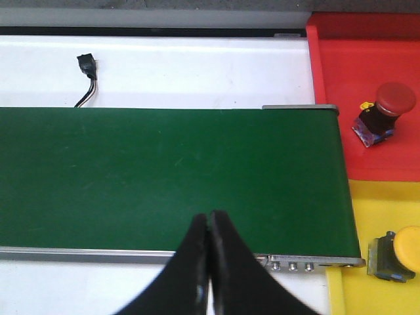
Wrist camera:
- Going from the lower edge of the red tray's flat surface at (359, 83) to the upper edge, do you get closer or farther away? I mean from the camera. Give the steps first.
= Normal (right, down, forward): (-0.05, -0.44, -0.90)
Result: farther away
